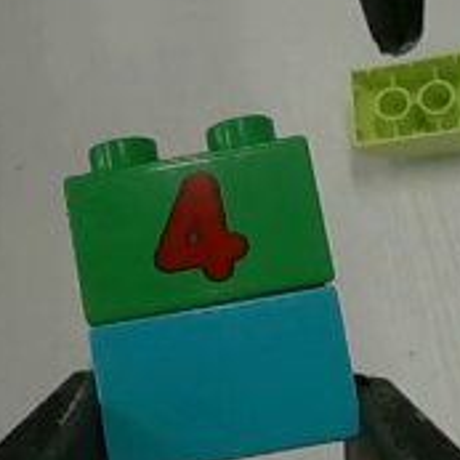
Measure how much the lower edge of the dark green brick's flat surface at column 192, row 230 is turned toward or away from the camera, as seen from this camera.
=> 9 deg toward the camera
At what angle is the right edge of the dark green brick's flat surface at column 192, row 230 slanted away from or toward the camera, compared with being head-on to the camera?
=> 2 deg toward the camera
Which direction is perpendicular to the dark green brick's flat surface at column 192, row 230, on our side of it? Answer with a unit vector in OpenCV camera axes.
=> (0.00, -0.15, -0.99)
